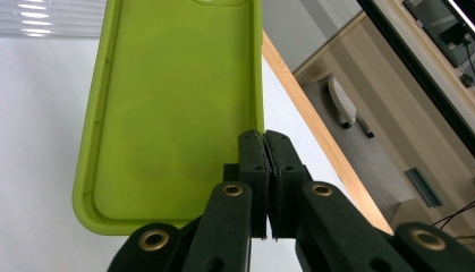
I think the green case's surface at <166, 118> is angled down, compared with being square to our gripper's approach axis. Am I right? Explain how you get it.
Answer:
Normal (right, down, forward): (0.05, -0.19, -0.98)
Fingers: (0.00, -0.30, 0.96)
Result: No.
